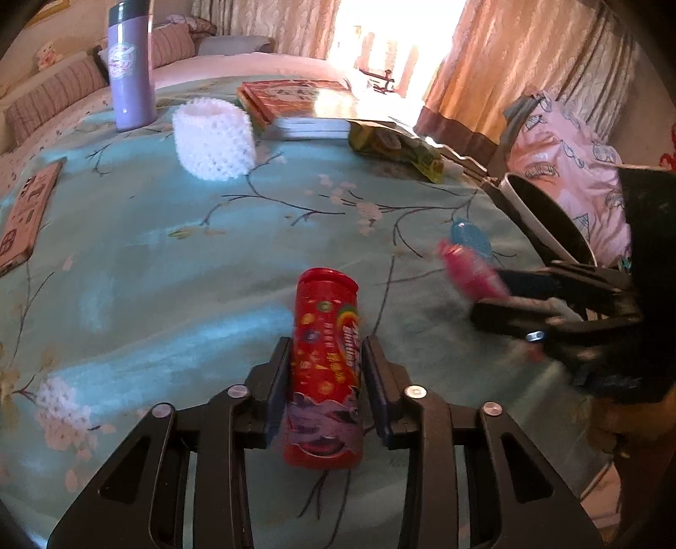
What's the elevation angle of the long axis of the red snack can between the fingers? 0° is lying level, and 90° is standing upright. 2°.
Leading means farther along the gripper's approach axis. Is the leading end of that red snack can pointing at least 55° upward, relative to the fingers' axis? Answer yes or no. No.
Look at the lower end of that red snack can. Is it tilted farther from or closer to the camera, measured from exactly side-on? Closer.
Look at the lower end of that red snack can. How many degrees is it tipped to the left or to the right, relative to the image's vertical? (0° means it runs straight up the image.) Left by 2°.
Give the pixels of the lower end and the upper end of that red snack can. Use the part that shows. <321, 469> and <328, 268>
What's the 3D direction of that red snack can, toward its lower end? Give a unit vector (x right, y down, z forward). (0.00, 0.79, -0.61)
